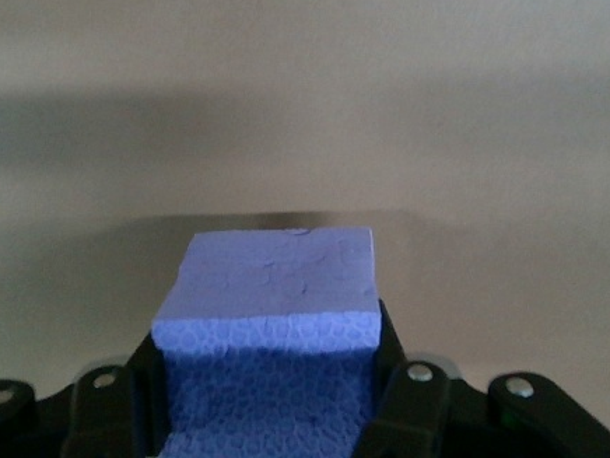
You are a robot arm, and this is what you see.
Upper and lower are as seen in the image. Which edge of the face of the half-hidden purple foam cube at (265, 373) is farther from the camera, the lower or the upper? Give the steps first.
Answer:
Normal (right, down, forward): (-0.01, 0.26, -0.97)
Result: The lower edge.
